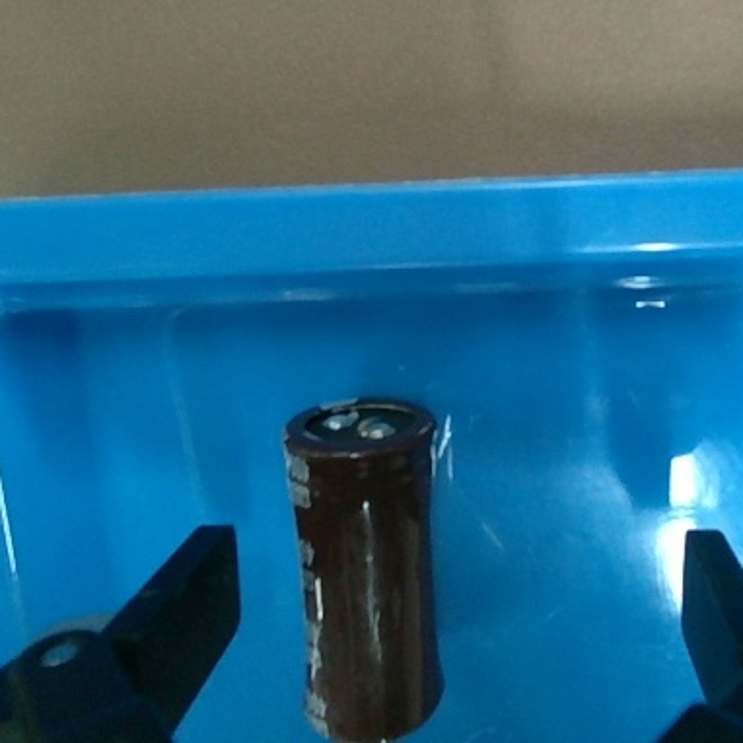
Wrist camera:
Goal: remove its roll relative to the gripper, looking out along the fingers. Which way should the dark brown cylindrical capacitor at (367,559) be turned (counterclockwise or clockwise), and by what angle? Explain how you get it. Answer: Ends: lower (378,741); upper (357,400)
Axis, upper to lower (right, down, forward): [0.06, 0.96, 0.26]
Fingers: [0.18, -0.20, 0.96]
Result: 0 deg
